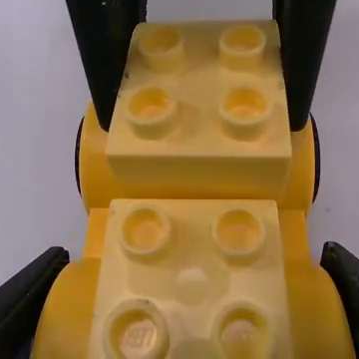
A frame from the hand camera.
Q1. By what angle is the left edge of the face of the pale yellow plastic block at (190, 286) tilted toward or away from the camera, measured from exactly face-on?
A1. 3 degrees away from the camera

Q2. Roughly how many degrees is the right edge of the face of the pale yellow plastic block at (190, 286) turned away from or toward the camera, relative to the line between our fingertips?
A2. 2 degrees toward the camera

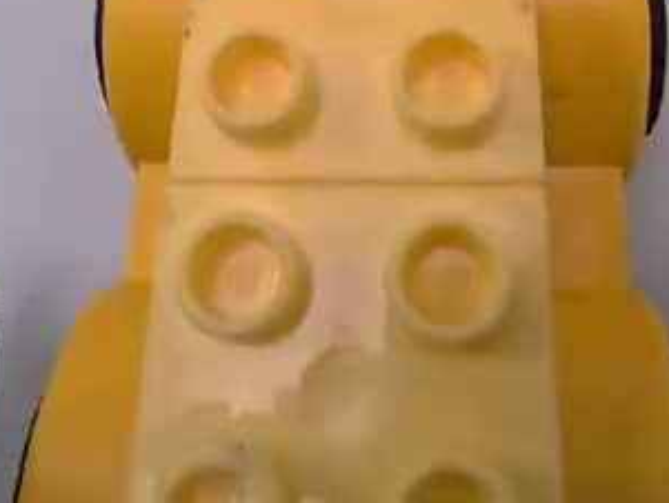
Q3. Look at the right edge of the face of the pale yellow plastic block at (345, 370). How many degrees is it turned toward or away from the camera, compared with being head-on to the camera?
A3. 6 degrees toward the camera

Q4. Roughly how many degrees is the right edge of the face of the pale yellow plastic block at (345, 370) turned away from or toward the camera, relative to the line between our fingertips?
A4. 4 degrees toward the camera

